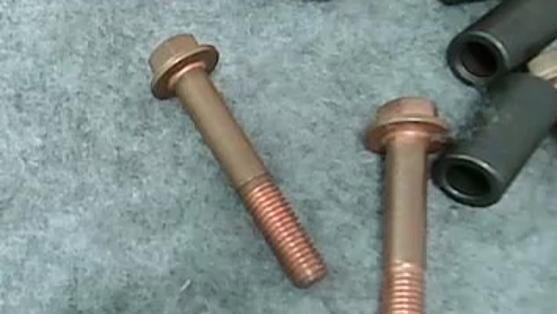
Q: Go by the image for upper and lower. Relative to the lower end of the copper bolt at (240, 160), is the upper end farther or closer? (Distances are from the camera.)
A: farther
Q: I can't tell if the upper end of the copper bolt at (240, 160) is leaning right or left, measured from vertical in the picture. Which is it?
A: left
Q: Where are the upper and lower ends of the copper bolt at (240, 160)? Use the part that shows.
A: (165, 41) and (316, 282)
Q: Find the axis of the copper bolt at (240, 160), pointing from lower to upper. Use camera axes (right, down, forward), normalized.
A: [-0.52, -0.82, 0.26]
